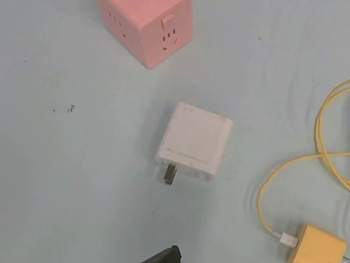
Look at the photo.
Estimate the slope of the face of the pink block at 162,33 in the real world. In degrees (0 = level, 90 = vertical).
89°.
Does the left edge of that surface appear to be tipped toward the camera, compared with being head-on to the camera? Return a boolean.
True
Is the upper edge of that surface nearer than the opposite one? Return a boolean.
True
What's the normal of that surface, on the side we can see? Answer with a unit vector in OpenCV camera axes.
x=0.64, y=0.69, z=-0.34
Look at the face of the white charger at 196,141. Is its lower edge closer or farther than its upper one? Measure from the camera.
Closer.
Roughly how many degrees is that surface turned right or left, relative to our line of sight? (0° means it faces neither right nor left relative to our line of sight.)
0°.
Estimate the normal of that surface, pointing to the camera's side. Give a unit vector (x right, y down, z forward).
x=-0.05, y=-0.42, z=-0.91
